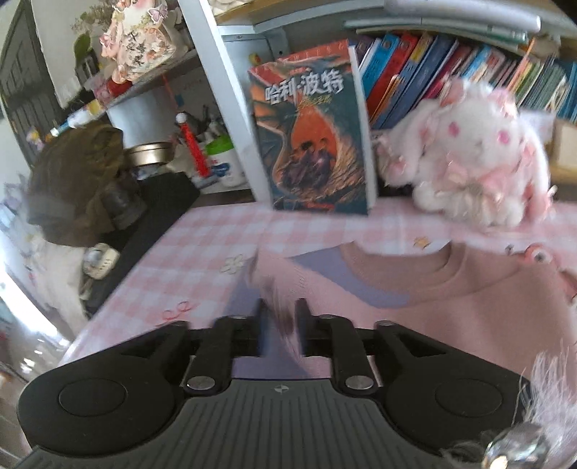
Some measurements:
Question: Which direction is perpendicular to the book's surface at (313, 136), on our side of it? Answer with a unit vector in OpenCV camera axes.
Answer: x=-0.58, y=0.40, z=-0.71

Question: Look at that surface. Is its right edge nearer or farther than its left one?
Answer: Nearer.

